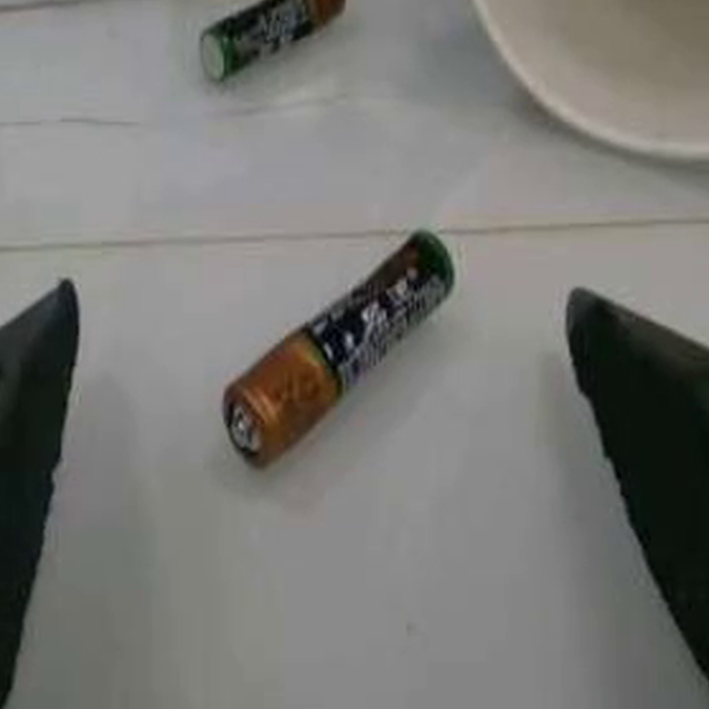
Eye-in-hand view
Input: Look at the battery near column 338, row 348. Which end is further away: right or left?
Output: Right
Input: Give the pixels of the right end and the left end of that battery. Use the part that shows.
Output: column 448, row 250 and column 231, row 444
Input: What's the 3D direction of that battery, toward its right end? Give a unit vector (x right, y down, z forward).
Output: x=0.66, y=-0.46, z=0.60
